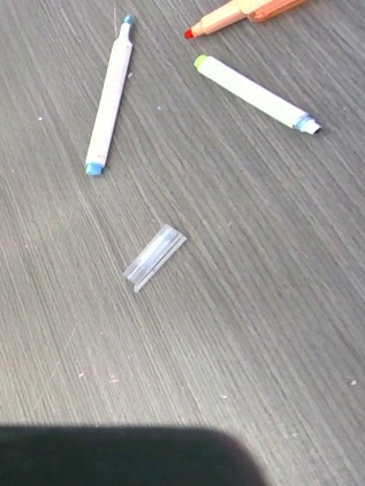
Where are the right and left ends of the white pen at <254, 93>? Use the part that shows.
<316, 131> and <196, 58>
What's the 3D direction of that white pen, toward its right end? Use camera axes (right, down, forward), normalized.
x=0.61, y=0.69, z=-0.40
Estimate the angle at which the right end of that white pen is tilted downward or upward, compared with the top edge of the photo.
31° downward
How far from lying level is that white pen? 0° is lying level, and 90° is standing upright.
0°
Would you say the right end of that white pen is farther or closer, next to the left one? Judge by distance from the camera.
closer
